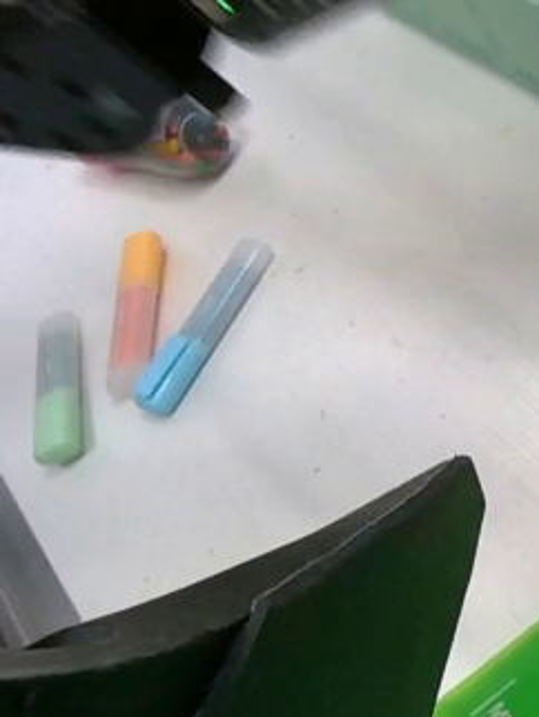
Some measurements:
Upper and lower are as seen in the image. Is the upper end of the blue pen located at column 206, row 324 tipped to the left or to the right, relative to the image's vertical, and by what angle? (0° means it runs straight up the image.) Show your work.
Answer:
Ends: upper column 263, row 242; lower column 147, row 410
Result: right by 35°
